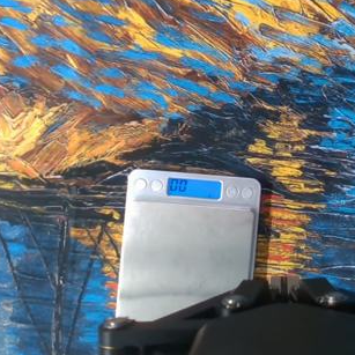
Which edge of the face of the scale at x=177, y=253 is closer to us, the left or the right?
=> Right
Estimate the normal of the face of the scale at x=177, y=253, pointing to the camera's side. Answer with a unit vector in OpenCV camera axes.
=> (-0.22, 0.01, -0.97)
